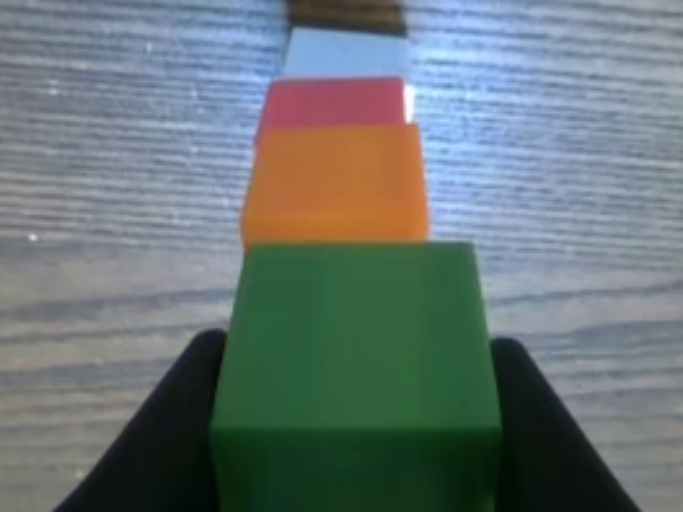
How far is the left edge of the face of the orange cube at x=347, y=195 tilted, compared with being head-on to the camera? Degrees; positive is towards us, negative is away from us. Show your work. Normal (right, down, forward): x=-0.09, y=-0.66, z=-0.75
Result: -7
